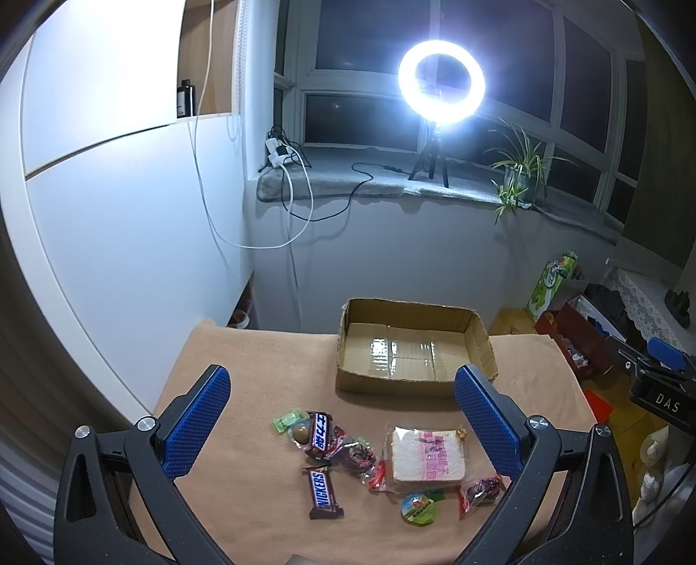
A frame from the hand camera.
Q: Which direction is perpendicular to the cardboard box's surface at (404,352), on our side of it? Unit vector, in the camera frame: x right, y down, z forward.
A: (0.06, -0.81, -0.58)
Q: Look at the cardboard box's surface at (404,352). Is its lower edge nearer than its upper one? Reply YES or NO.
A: YES
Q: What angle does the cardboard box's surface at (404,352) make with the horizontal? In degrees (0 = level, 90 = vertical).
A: 0 degrees
